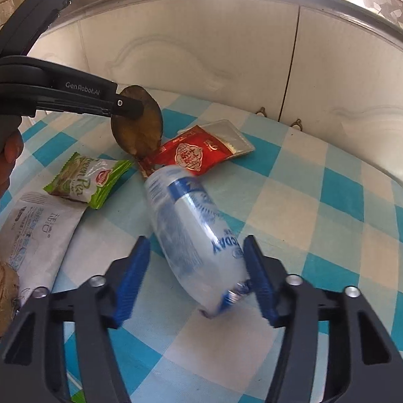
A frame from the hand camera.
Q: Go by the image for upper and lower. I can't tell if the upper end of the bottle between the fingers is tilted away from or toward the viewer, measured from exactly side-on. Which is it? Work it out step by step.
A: Ends: upper (161,168); lower (233,306)
Axis, lower to upper (right, down, forward): x=-0.44, y=-0.79, z=0.42
Result: away
